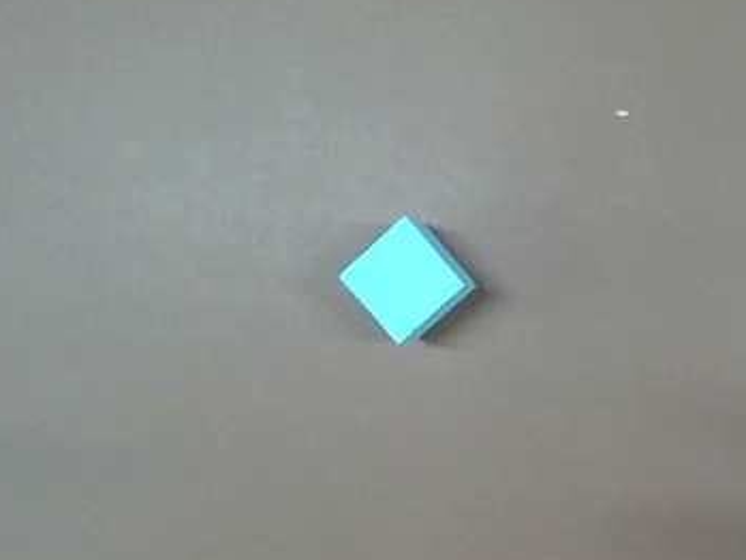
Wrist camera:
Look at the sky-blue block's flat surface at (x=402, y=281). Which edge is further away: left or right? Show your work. Normal (right, down, forward): x=-0.23, y=-0.01, z=-0.97
Result: The left edge.
